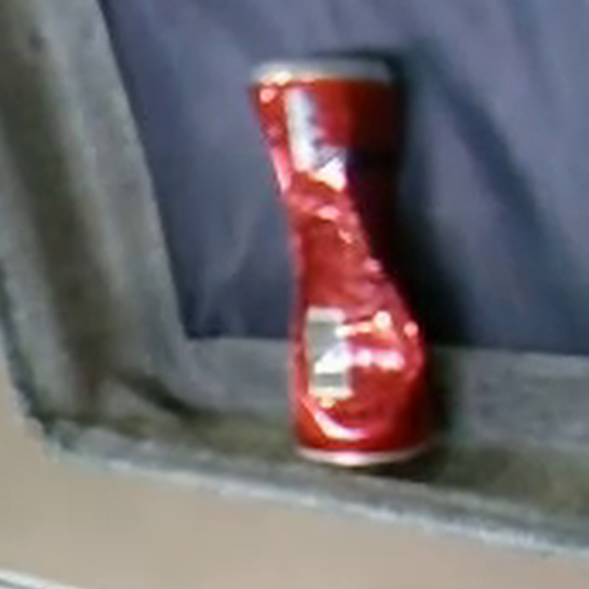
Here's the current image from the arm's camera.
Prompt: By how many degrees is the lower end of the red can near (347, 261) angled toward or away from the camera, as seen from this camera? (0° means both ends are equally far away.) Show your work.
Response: Ends: lower (358, 464); upper (321, 60)
Axis, upper to lower (right, down, forward): [0.05, 1.00, 0.07]
Result: away from the camera by 2°

